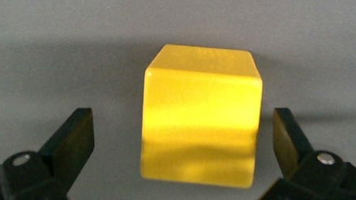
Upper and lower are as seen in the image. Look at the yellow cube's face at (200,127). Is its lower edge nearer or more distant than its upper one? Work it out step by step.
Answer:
Normal (right, down, forward): (-0.10, 0.31, -0.95)
Result: More distant
